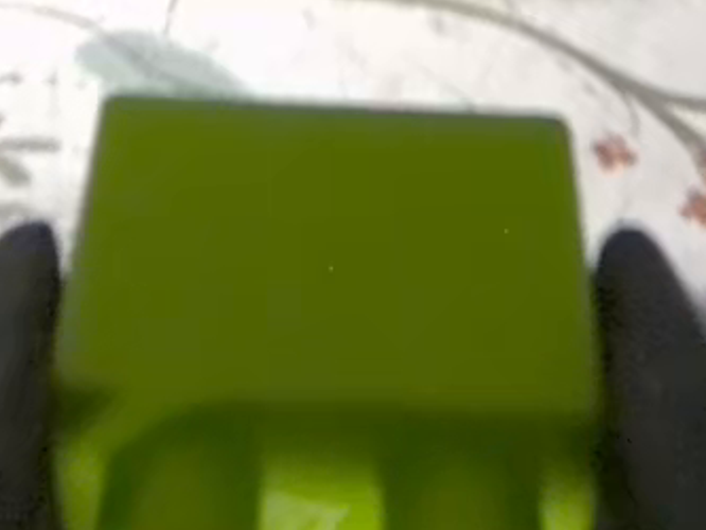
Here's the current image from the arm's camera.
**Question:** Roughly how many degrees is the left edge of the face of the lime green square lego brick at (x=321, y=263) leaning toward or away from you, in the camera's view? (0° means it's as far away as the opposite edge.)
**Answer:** toward by 2°

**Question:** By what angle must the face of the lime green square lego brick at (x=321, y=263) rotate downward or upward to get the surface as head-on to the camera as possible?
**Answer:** turn it down by 36°

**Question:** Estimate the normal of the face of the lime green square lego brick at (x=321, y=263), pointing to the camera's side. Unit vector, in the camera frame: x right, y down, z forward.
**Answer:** (0.03, -0.59, -0.81)

